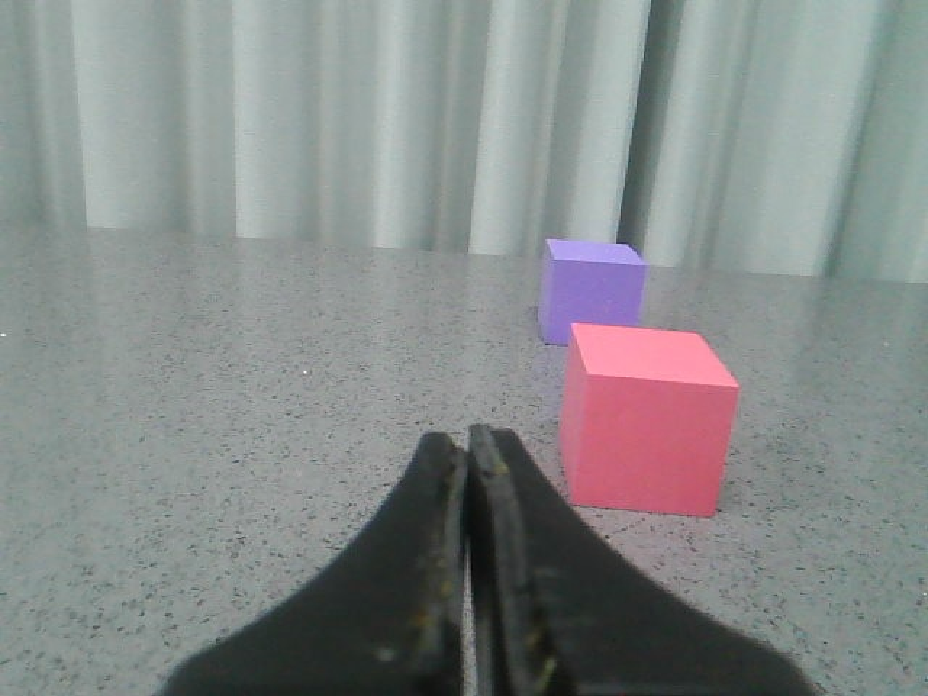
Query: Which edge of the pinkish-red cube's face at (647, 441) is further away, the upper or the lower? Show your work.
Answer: Normal (right, down, forward): [-0.08, 0.37, -0.92]
Result: Lower
